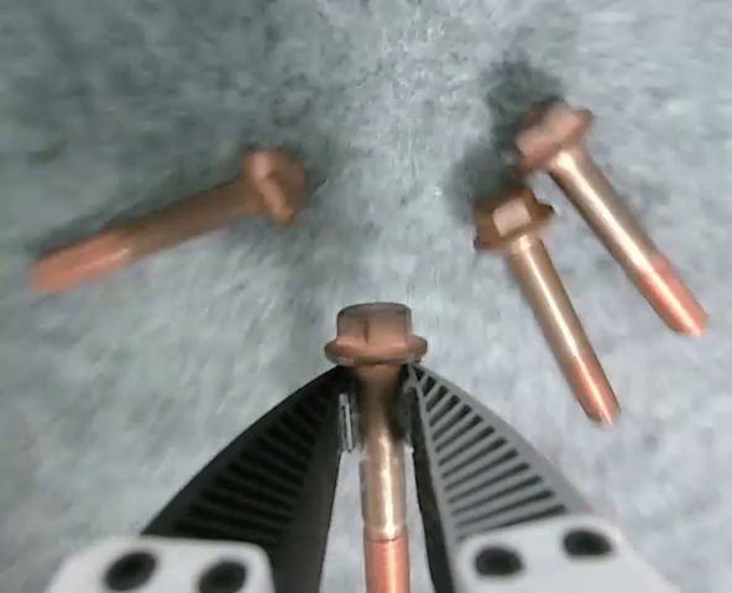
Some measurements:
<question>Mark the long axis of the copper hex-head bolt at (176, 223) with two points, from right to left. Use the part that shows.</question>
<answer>(303, 171) and (31, 283)</answer>
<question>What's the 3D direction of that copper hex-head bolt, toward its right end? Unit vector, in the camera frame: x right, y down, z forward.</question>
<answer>x=0.91, y=-0.32, z=-0.27</answer>
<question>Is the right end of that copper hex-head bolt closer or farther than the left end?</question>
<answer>Closer.</answer>
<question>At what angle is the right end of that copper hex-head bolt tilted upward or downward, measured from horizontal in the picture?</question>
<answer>22 degrees upward.</answer>
